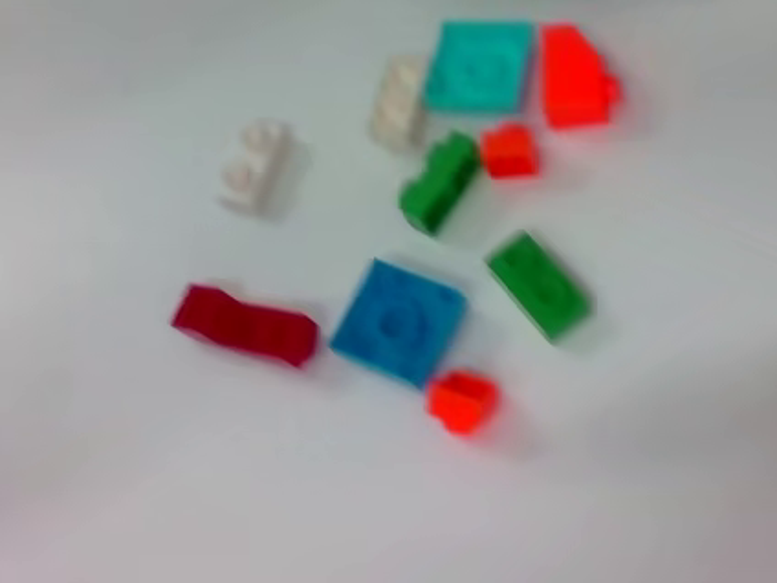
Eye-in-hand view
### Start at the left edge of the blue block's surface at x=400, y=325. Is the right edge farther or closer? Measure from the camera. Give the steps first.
Normal (right, down, forward): (-0.29, -0.38, -0.88)
Result: Closer

